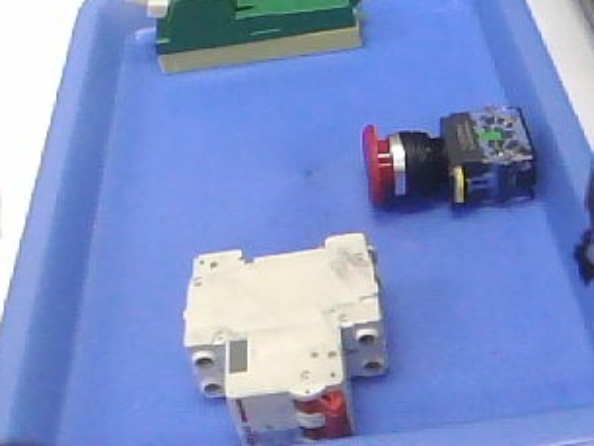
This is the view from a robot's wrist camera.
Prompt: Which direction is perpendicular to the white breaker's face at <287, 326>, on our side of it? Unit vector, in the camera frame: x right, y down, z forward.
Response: [-0.15, -0.64, -0.76]

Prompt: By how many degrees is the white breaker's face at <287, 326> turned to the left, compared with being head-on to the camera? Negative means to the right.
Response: 11

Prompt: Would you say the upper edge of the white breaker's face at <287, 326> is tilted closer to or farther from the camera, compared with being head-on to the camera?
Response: Farther from the camera

